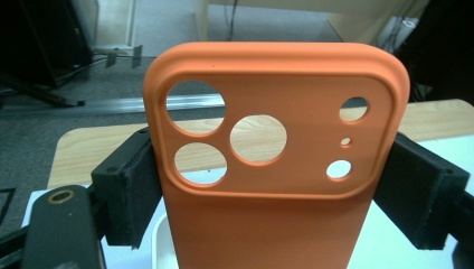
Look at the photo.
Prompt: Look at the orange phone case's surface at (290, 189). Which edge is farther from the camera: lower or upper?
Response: the lower edge

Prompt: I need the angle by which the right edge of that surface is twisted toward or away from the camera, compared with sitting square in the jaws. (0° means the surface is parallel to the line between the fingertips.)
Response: toward the camera by 2 degrees

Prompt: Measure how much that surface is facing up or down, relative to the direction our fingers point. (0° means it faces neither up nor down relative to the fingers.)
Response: down by 8 degrees

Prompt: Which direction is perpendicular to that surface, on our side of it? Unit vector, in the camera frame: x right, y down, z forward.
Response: (-0.03, 0.44, -0.90)

